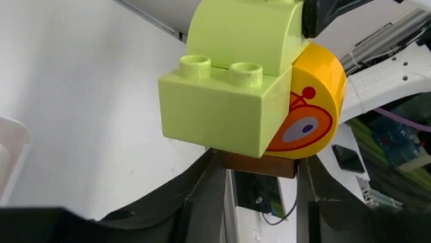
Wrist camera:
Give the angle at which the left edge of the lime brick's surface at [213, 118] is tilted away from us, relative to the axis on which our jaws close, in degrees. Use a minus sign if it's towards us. 14
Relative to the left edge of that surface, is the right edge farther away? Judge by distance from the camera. No
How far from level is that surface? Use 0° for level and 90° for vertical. 89 degrees
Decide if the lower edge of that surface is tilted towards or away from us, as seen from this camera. Away from us
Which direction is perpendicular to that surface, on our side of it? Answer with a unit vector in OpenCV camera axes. x=-0.39, y=0.43, z=-0.81
